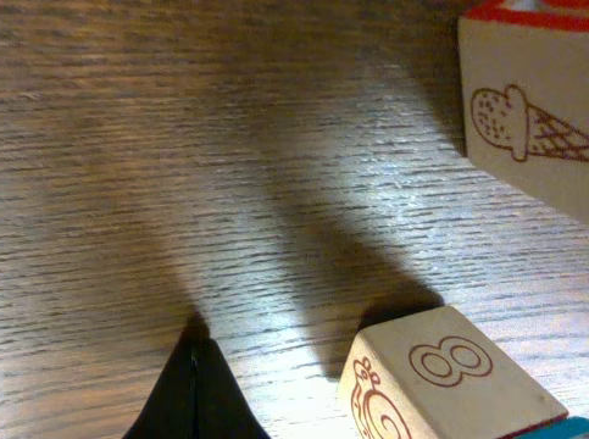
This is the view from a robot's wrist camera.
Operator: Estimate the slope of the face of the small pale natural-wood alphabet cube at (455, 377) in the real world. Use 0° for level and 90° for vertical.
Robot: 90°
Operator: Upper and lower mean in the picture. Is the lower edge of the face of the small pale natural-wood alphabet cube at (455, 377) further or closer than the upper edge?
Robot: closer
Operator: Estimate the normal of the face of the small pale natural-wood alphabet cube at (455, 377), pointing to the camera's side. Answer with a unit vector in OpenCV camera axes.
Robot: x=0.06, y=-0.85, z=-0.53
